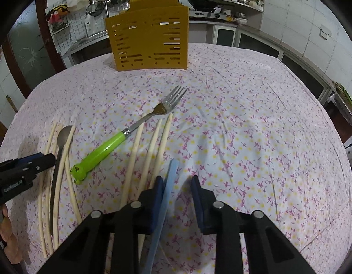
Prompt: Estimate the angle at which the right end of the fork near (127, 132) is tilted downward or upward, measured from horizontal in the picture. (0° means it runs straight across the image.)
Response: Upward by 37 degrees

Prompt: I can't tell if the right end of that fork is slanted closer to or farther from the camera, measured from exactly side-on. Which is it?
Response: Farther from the camera

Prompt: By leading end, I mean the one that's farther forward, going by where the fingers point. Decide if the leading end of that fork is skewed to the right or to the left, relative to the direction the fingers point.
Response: To the right

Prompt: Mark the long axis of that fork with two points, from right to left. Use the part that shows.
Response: (187, 91) and (72, 179)

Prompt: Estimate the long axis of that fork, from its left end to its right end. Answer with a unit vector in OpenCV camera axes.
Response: [0.67, -0.58, 0.46]

